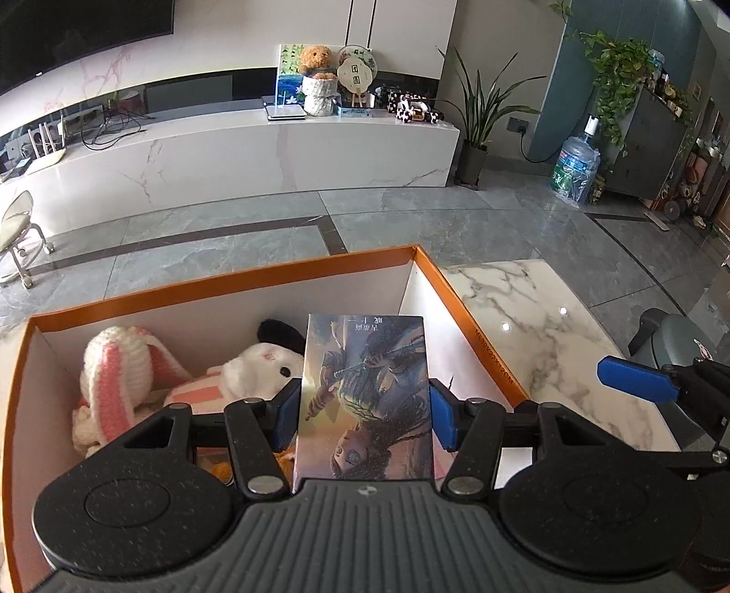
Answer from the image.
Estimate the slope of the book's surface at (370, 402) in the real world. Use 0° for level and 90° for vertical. 10°
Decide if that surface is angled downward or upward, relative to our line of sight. Up
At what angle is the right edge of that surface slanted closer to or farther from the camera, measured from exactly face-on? 1° farther
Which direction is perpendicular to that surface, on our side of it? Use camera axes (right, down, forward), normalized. [0.01, -0.61, -0.79]
